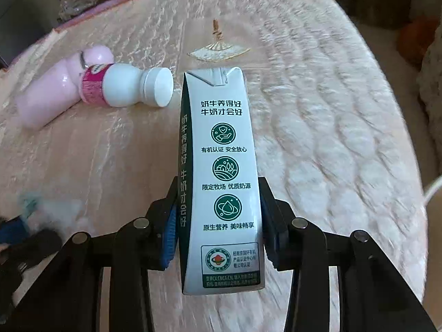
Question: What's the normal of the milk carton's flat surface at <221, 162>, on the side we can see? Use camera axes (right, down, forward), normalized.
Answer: [0.03, -0.28, -0.96]

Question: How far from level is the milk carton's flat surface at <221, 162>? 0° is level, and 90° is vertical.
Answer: 14°.

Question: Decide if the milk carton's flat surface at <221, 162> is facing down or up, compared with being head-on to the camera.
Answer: Up.

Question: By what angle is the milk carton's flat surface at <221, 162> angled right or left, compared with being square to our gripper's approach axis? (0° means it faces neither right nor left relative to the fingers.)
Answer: 0°.

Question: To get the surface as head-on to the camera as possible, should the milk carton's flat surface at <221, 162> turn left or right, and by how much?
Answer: Turn it left by 2°.

